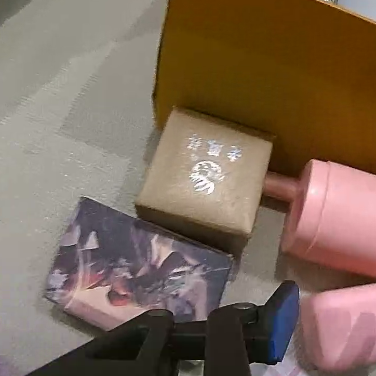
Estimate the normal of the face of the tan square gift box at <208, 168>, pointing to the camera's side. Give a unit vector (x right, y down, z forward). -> [0.02, -0.38, -0.92]
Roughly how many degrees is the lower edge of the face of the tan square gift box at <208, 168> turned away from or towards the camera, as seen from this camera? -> 25 degrees towards the camera
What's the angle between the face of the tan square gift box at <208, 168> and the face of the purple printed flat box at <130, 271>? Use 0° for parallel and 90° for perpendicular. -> 1 degree
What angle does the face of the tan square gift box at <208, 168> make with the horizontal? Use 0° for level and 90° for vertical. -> 6 degrees
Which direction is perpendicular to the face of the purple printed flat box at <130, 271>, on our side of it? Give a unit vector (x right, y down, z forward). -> [0.02, -0.37, -0.93]
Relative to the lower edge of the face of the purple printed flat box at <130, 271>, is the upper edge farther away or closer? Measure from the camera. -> farther away
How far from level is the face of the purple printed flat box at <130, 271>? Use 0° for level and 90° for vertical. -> 7 degrees
